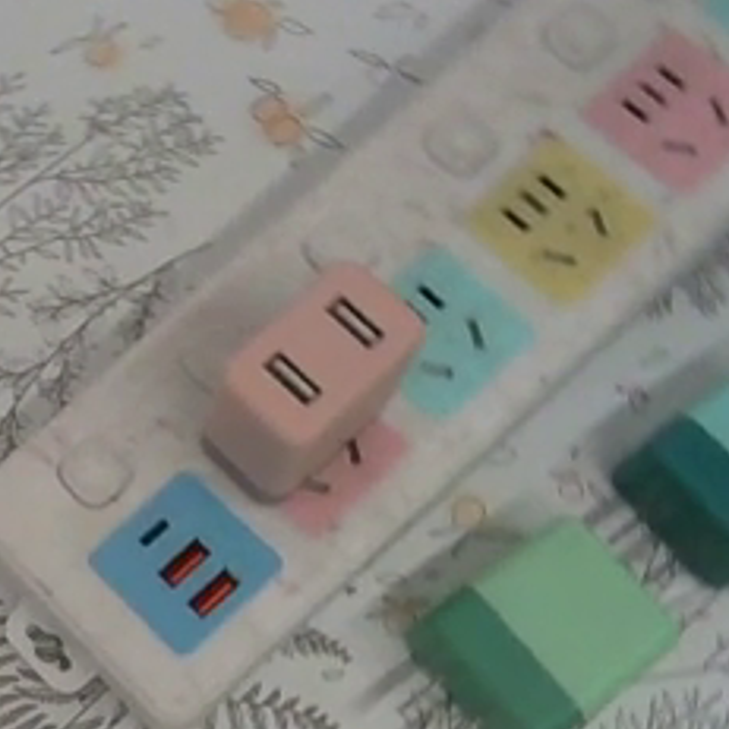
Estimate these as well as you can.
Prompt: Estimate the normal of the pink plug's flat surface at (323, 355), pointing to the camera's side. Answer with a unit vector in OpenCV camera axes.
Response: (0.18, -0.38, -0.91)

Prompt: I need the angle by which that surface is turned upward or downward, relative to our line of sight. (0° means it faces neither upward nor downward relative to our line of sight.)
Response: 23 deg up

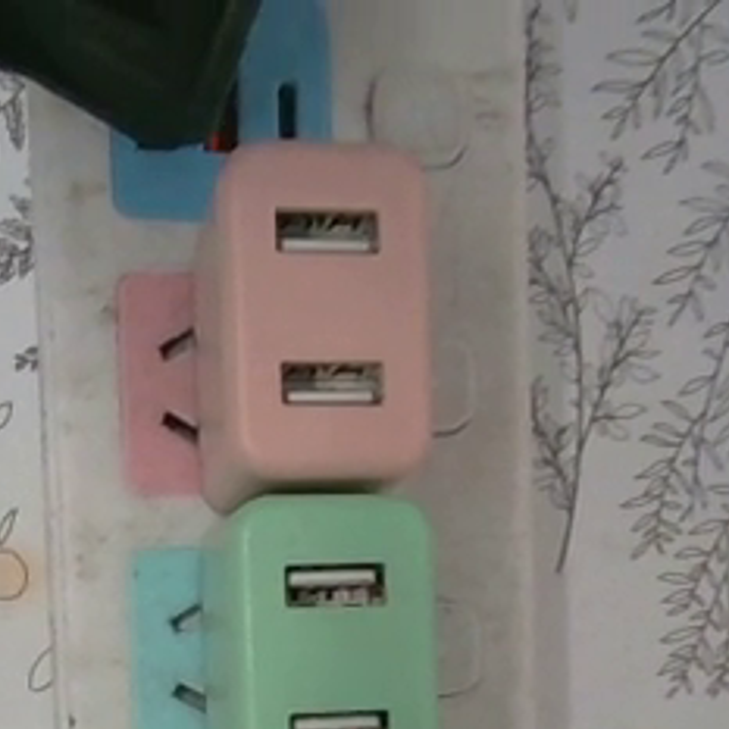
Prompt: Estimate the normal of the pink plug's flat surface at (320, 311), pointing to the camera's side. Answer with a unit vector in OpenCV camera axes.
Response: (0.20, -0.20, -0.96)

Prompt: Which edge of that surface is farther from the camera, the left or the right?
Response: right

